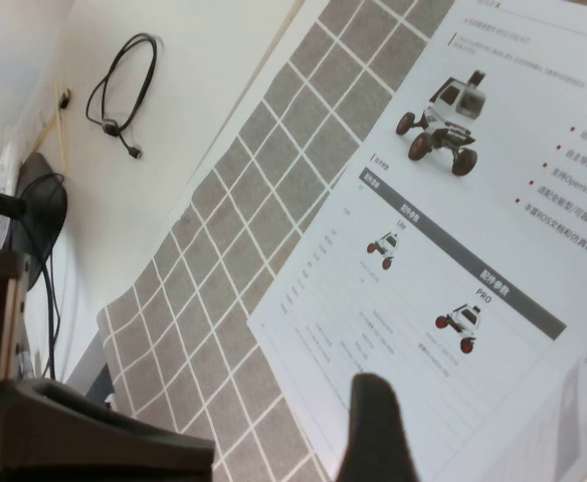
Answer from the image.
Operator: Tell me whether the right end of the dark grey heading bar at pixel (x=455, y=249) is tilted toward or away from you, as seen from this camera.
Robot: toward
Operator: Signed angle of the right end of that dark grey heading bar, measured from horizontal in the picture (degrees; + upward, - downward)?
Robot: -40
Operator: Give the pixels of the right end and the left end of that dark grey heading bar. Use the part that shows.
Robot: (x=559, y=335) and (x=361, y=172)
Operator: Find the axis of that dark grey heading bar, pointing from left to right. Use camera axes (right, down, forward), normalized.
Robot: [0.45, 0.53, -0.72]
